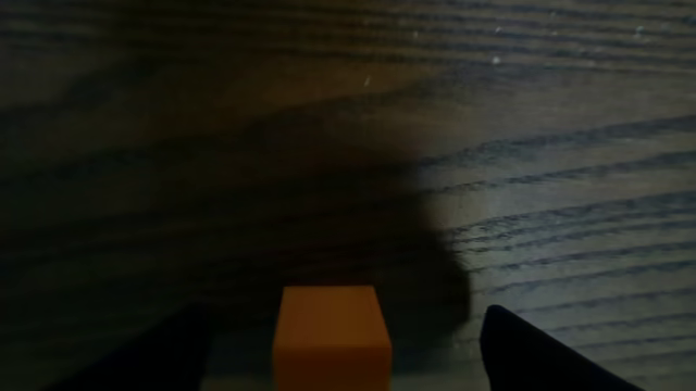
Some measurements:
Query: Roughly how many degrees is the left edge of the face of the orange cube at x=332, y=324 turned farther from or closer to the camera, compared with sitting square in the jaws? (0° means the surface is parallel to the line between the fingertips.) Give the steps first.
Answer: Normal (right, down, forward): x=0.01, y=-0.98, z=-0.22
Line between the fingertips: x=1.00, y=0.01, z=-0.04
Result: closer by 1°
